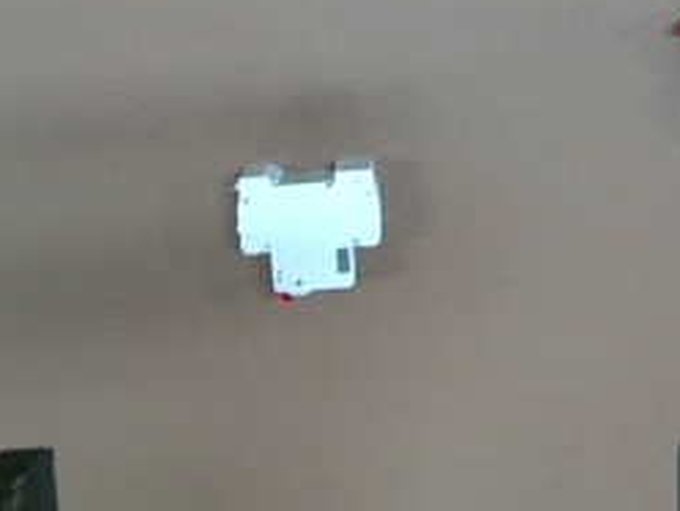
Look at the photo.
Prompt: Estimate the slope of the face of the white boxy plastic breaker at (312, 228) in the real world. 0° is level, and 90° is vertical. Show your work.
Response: Normal (right, down, forward): (-0.04, 0.31, -0.95)
Up: (-0.04, 0.31, -0.95)
Result: 0 degrees

